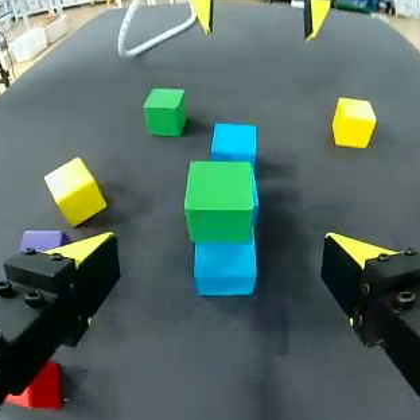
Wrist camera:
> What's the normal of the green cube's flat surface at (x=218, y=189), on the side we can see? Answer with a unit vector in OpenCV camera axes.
(-0.04, -0.56, -0.83)
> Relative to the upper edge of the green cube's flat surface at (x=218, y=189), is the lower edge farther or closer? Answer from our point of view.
Closer
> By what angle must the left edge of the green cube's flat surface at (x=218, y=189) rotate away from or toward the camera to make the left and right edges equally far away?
Turn it toward the camera by 1°
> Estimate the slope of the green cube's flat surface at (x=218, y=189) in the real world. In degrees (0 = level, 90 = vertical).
1°
